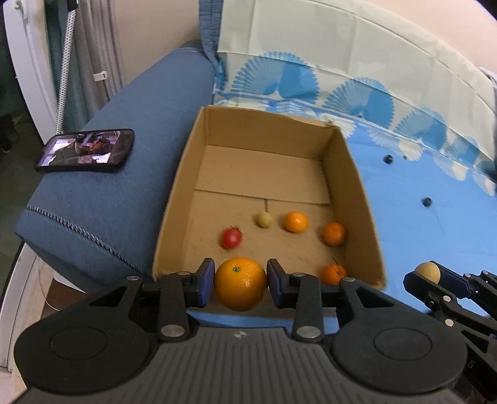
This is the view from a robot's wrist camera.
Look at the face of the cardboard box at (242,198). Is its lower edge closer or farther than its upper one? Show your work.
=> Normal (right, down, forward): x=0.12, y=-0.59, z=-0.80
Result: Closer.
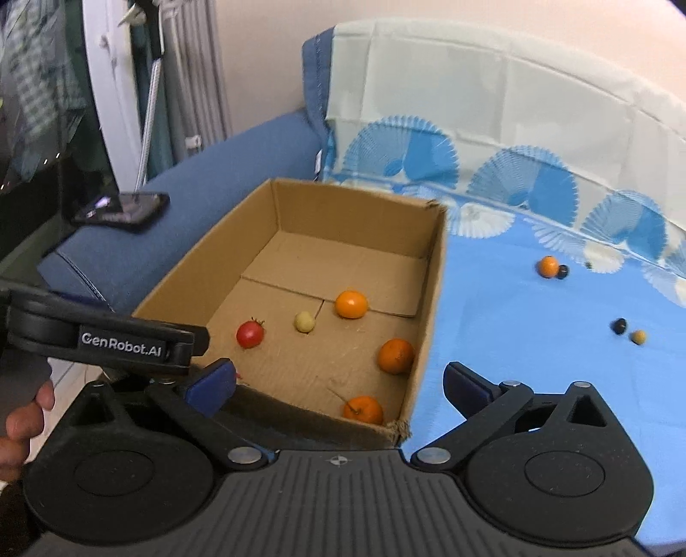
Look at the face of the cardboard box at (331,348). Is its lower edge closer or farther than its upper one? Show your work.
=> Normal (right, down, forward): x=-0.01, y=-0.74, z=-0.67
Result: Closer.
